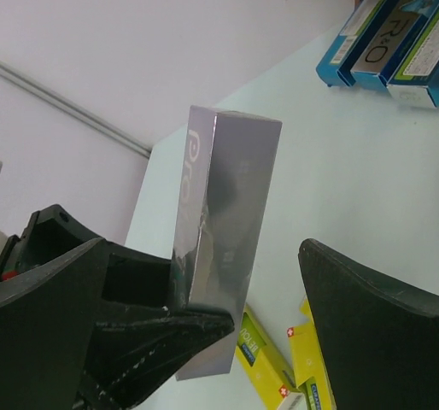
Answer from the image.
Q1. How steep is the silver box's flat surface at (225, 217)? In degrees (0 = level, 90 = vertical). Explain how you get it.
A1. Normal (right, down, forward): (0.27, 0.33, -0.91)
Up: (-0.73, -0.39, -0.56)
Result: 79 degrees.

